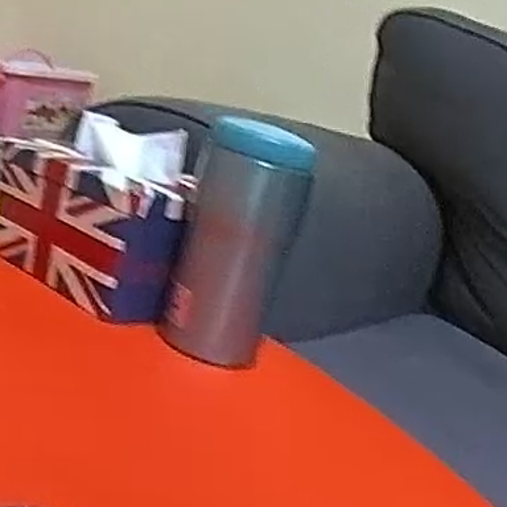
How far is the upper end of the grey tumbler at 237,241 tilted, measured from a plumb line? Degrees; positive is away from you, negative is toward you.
1
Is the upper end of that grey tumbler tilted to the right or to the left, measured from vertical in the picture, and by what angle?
16° to the right
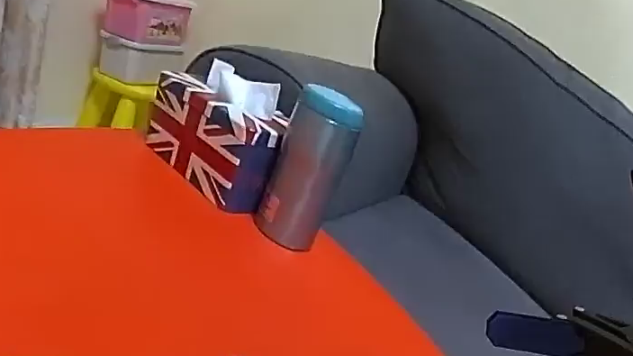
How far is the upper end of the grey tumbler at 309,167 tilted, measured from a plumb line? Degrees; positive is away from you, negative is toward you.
1
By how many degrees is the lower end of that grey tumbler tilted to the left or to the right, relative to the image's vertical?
20° to the left
